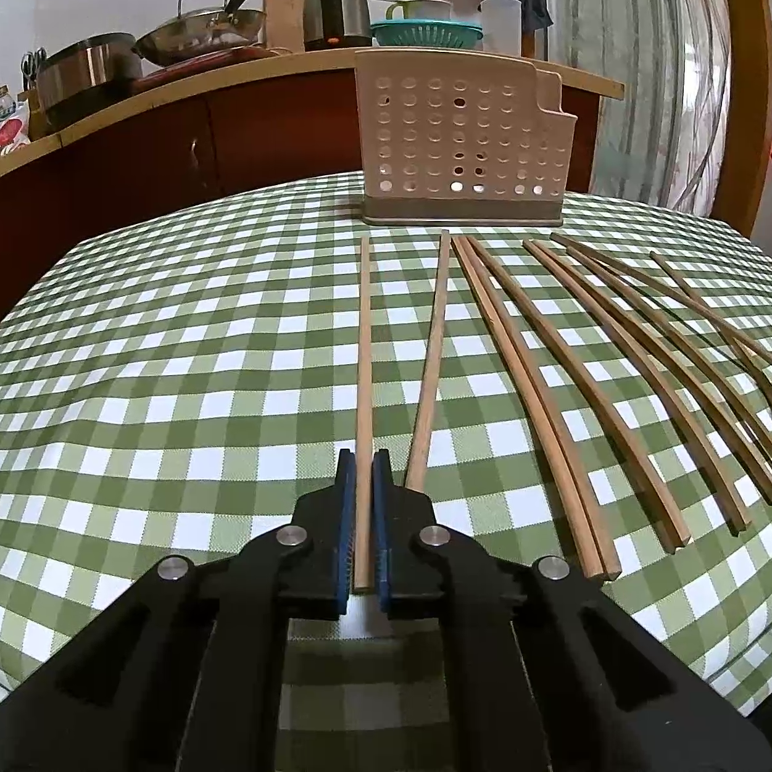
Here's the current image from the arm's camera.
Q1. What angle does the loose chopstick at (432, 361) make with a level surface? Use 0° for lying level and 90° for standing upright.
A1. 0°

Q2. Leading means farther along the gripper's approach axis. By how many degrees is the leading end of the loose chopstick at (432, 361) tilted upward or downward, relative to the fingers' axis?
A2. 28° upward

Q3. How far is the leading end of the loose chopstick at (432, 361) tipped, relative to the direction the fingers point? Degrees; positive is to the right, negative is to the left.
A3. 14

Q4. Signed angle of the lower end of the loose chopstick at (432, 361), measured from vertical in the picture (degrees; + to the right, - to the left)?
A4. -7

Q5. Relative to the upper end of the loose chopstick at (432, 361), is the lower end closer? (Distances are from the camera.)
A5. yes

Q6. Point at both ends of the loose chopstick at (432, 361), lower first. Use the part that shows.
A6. (413, 490) and (446, 231)

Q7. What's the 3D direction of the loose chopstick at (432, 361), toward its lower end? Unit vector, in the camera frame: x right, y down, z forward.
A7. (-0.18, 0.70, -0.70)

